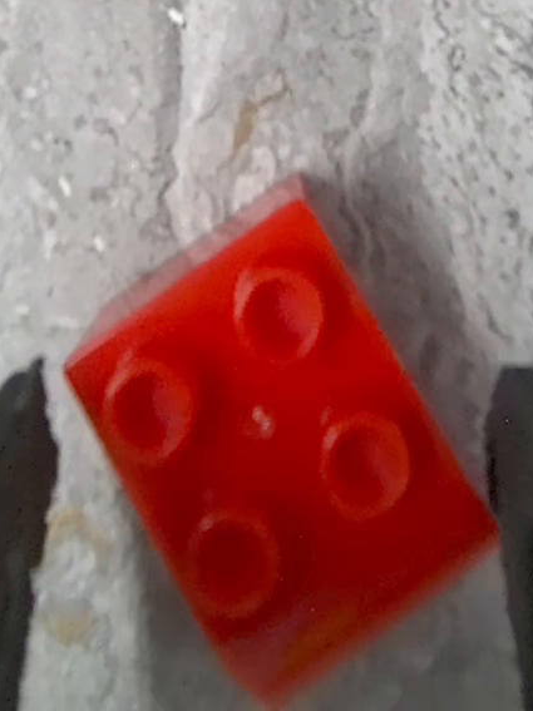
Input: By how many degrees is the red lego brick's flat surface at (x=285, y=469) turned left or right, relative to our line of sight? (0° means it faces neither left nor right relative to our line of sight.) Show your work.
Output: Normal (right, down, forward): x=0.04, y=0.28, z=-0.96
Result: Right by 4°.
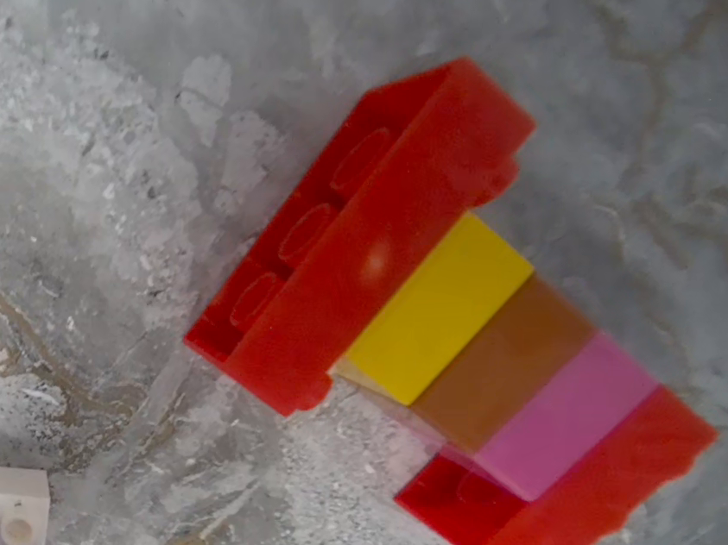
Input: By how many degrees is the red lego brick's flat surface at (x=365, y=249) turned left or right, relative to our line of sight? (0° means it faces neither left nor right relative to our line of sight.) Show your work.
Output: Normal (right, down, forward): x=0.47, y=0.11, z=-0.87
Result: Right by 28°.
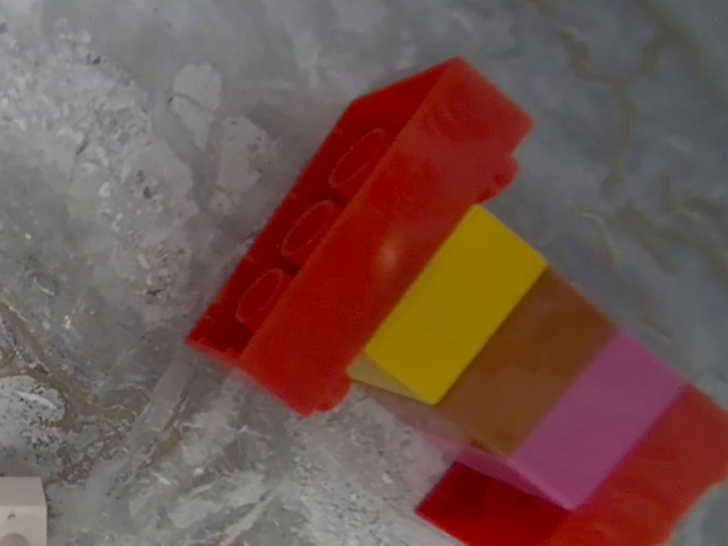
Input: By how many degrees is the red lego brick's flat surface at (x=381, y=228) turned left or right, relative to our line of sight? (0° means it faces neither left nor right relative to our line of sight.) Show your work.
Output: Normal (right, down, forward): x=0.54, y=0.06, z=-0.84
Result: Right by 34°.
